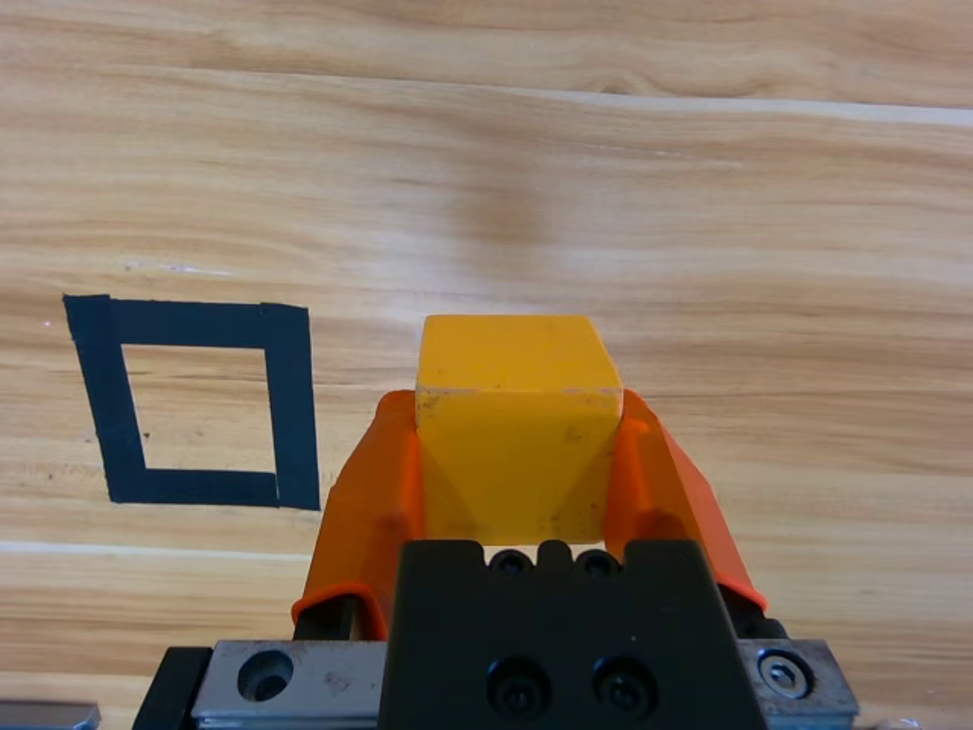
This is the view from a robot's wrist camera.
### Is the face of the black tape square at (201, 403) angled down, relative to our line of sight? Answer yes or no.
Yes

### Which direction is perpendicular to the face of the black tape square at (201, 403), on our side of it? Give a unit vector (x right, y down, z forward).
x=0.00, y=0.38, z=-0.93

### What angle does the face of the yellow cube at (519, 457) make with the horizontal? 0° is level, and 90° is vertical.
4 degrees

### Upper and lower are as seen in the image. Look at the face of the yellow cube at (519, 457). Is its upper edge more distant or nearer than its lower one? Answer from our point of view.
Nearer

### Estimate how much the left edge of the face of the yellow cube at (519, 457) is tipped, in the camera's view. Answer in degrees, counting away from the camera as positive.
-4

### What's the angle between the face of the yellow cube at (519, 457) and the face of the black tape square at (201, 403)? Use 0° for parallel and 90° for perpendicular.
4 degrees

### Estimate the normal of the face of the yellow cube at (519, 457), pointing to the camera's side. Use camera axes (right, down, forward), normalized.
x=0.02, y=0.44, z=-0.90

